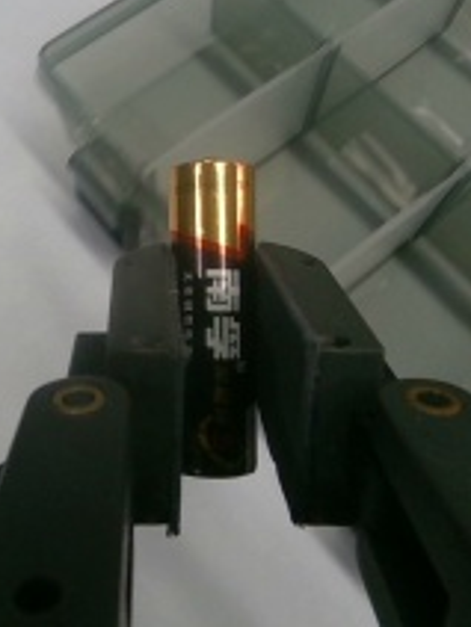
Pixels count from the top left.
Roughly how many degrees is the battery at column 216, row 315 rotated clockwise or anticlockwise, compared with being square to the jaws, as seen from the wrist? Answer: 1 deg anticlockwise
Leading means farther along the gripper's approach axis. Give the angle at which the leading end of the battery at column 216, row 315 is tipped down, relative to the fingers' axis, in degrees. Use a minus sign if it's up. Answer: -68
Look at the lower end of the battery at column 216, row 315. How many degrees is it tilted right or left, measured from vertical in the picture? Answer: 1 deg right
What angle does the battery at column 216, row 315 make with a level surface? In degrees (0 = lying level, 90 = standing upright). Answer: 16 deg
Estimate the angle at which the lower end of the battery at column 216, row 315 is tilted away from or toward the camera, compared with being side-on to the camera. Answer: 0 deg
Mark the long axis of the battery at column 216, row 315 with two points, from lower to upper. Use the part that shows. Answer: column 220, row 475 and column 212, row 160
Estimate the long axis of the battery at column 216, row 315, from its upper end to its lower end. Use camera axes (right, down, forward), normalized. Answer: [0.02, 1.00, 0.00]
